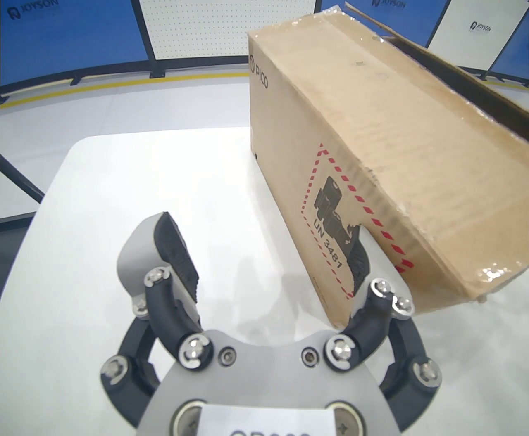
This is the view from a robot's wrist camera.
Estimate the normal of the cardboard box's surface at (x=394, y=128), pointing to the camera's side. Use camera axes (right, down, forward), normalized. x=-0.10, y=-0.46, z=-0.88
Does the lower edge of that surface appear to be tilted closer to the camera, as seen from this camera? yes
